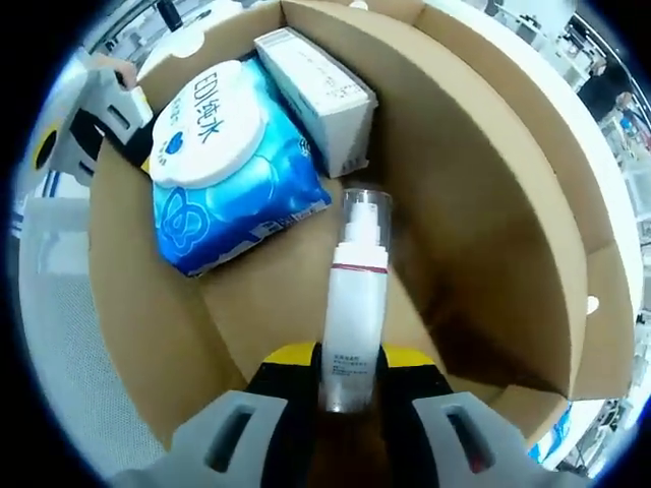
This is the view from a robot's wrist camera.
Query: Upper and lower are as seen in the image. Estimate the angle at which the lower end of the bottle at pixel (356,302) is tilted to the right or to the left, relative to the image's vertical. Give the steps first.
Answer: Ends: lower (341,413); upper (368,190)
Result: left by 7°
